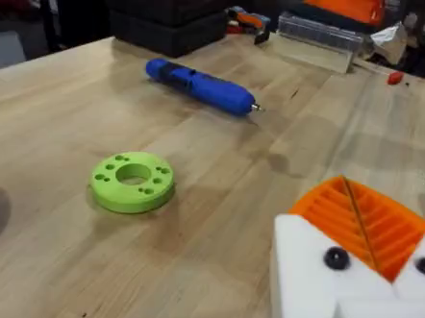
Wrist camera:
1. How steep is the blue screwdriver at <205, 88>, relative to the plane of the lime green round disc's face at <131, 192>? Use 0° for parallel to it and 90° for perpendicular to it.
1°
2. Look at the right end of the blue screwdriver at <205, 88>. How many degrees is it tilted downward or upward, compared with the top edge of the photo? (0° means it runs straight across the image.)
downward by 22°
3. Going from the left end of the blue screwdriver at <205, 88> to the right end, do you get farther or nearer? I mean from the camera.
nearer
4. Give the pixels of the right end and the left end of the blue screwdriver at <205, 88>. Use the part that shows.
<260, 110> and <146, 64>
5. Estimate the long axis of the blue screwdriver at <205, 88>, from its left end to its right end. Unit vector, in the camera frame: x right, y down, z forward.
(0.81, 0.39, -0.43)
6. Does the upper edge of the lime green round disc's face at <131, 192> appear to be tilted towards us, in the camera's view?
no
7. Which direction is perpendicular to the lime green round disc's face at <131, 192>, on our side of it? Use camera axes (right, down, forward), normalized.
(0.08, -0.80, -0.60)
